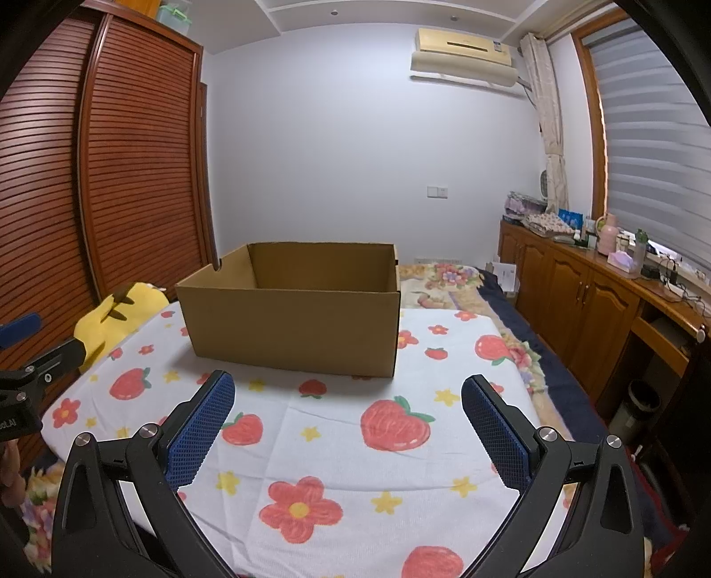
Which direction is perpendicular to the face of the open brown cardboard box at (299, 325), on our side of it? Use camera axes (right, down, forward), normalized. (-0.10, 0.43, -0.90)
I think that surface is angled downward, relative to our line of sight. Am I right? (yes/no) Yes.
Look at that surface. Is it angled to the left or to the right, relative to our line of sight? Left.
